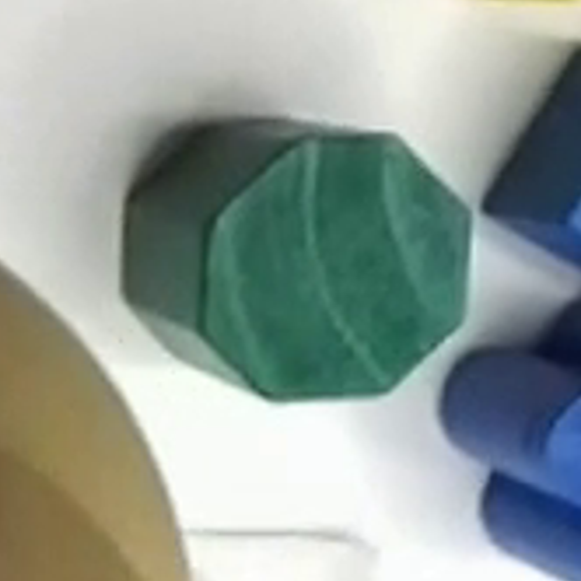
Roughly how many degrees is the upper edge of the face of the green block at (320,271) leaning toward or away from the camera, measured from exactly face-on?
6 degrees toward
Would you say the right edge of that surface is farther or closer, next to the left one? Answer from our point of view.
farther
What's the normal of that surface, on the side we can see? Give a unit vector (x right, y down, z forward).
(0.30, 0.11, -0.95)
